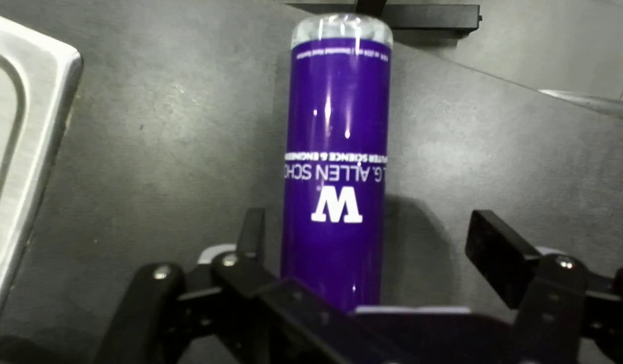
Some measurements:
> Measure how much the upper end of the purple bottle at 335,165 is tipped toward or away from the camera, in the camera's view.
away from the camera by 3°
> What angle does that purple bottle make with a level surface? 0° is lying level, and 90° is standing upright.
0°
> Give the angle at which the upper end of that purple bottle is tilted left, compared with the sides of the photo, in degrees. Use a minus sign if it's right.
-1
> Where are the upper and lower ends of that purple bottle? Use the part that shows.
339,14 and 332,310
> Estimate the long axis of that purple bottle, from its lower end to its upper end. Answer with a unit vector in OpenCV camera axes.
[0.03, -1.00, -0.01]
